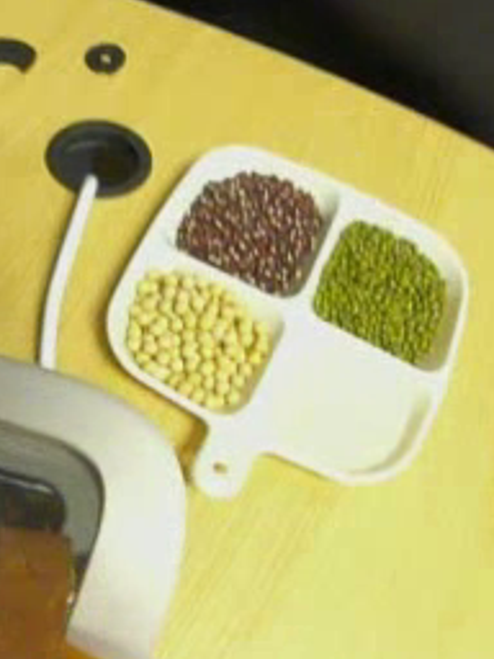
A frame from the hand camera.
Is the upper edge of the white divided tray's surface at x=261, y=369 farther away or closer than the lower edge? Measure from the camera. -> Farther away.
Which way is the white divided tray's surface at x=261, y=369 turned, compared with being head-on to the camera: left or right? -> Right.
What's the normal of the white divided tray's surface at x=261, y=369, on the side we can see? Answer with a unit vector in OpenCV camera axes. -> x=0.25, y=-0.48, z=-0.84
